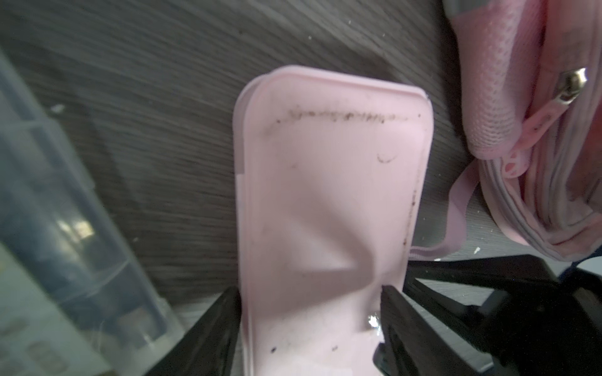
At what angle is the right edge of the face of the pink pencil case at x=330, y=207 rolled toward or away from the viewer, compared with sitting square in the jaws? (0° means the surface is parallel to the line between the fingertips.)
Away by 18 degrees
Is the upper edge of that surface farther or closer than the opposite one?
Closer
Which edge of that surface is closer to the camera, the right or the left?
Left
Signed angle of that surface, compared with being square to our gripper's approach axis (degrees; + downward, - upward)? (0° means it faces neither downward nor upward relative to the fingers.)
-11
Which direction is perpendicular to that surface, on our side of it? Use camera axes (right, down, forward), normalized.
(0.30, 0.28, -0.91)
